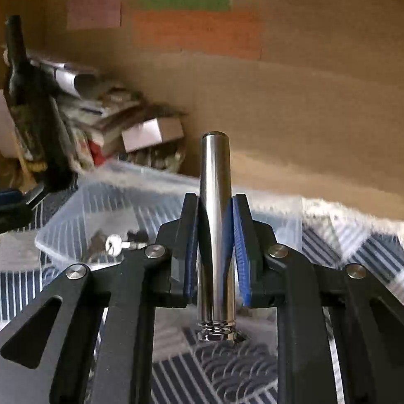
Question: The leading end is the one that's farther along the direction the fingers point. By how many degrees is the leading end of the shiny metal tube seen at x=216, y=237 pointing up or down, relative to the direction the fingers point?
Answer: 43° up

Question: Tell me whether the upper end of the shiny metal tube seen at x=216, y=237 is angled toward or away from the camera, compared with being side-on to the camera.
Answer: away

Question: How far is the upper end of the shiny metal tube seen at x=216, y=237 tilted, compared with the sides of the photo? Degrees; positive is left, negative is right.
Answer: 0

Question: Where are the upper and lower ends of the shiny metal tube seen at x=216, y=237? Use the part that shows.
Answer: x=216, y=131 and x=215, y=340

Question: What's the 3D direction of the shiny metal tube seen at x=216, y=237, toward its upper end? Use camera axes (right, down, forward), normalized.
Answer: x=0.03, y=-0.95, z=0.32

